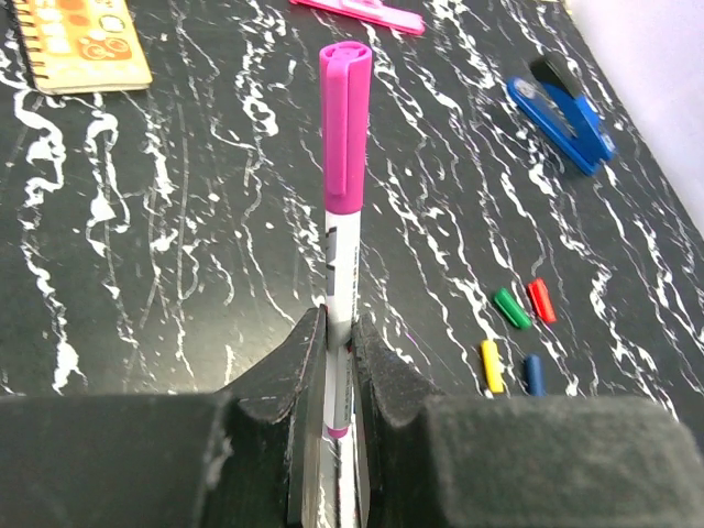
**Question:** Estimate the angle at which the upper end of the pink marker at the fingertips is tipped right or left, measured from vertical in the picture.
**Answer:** 2° right

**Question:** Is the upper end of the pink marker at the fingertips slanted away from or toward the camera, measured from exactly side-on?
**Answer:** Toward

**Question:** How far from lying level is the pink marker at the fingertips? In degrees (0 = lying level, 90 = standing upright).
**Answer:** 53°

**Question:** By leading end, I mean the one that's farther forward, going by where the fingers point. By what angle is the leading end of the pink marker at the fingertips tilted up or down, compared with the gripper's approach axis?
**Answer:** 74° up

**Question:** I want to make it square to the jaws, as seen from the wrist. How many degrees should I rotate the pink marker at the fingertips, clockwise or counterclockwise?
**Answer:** Turn it 2° counterclockwise

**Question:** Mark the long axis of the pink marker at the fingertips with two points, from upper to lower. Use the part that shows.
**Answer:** (348,42) and (336,437)

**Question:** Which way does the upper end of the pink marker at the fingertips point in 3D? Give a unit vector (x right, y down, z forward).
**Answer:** x=0.04, y=-0.83, z=-0.56

